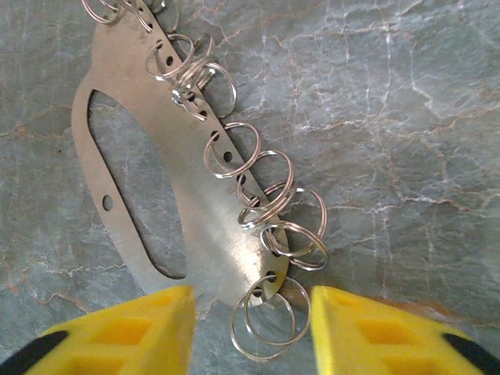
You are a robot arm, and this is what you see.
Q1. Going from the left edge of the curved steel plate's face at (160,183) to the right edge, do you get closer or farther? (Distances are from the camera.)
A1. Closer

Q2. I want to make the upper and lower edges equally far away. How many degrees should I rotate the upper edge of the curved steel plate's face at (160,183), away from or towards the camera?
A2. Turn it away from the camera by 1°

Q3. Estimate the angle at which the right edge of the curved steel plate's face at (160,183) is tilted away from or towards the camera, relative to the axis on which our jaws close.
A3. Towards by 29°

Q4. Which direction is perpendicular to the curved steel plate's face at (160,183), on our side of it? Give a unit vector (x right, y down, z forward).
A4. (-0.49, 0.02, -0.87)

